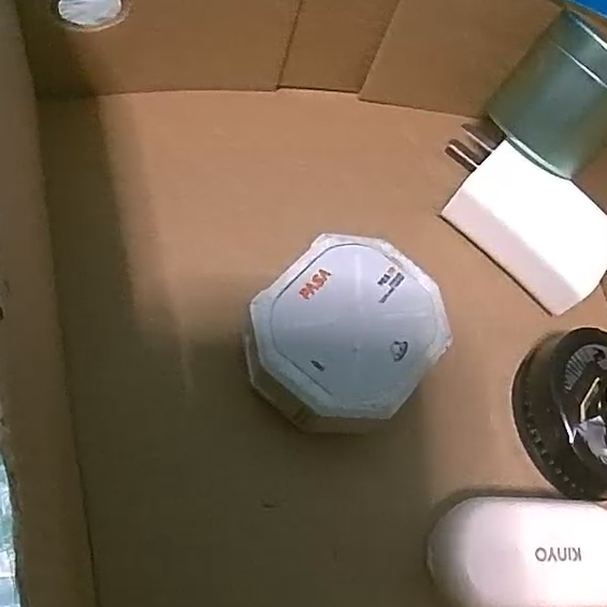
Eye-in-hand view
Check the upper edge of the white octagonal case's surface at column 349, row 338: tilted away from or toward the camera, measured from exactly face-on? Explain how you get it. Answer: Normal (right, down, forward): (0.24, -0.45, -0.86)
Result: Away
